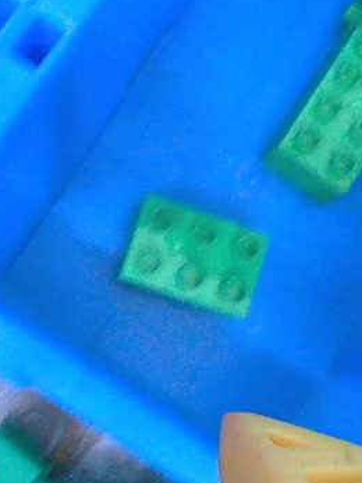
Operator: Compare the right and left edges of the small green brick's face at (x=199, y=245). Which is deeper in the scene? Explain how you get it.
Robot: Normal (right, down, forward): x=0.14, y=-0.12, z=-0.98
Result: the right edge
